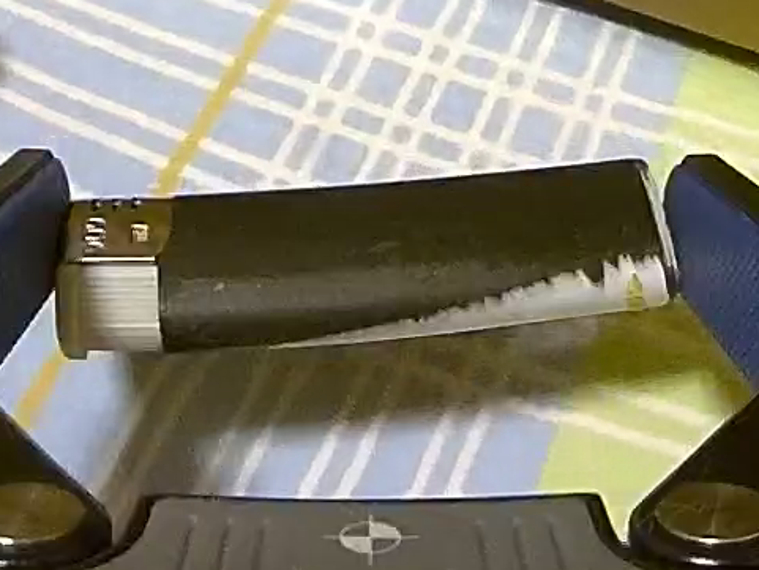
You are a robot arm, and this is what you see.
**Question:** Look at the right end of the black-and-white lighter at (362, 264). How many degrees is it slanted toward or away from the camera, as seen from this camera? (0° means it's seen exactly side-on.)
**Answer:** Away by 7 deg

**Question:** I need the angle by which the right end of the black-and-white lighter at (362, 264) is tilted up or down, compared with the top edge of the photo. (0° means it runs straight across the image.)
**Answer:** Up by 5 deg

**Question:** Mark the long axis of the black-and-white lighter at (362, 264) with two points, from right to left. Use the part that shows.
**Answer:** (668, 228) and (54, 283)

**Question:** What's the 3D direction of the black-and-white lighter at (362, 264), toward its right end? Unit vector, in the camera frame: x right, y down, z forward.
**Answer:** [0.99, -0.10, 0.12]

